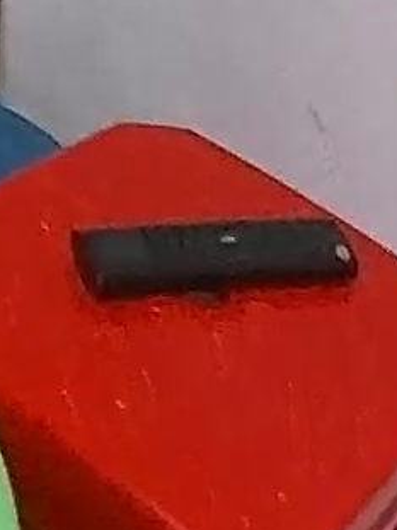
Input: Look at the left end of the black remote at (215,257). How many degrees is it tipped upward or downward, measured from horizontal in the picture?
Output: down by 3°
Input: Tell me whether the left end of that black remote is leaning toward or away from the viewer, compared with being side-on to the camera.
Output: toward
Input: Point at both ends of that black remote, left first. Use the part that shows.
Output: (73,267) and (356,250)
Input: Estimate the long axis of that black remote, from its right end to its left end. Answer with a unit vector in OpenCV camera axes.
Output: x=-0.90, y=0.07, z=-0.43
